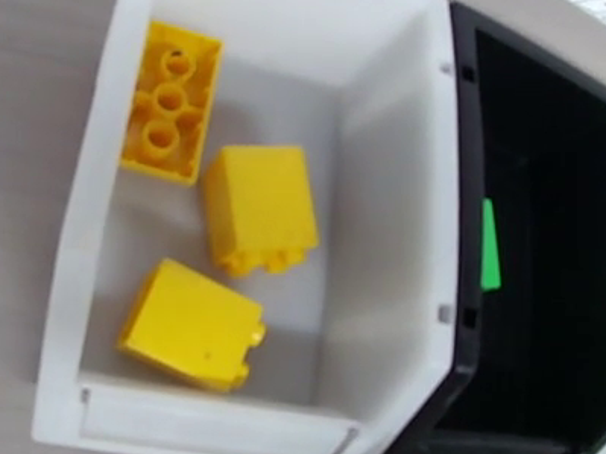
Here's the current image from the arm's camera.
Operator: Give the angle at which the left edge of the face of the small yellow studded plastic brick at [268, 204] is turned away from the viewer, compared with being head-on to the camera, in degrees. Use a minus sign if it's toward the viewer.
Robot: -21
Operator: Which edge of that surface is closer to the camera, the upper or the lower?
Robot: the lower edge
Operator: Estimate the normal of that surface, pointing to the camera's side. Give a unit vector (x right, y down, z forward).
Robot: (0.40, -0.25, -0.88)
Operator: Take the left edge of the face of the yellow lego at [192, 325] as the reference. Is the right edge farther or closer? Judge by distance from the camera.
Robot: farther
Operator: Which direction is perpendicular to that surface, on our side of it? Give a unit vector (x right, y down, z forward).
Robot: (0.40, -0.24, -0.89)
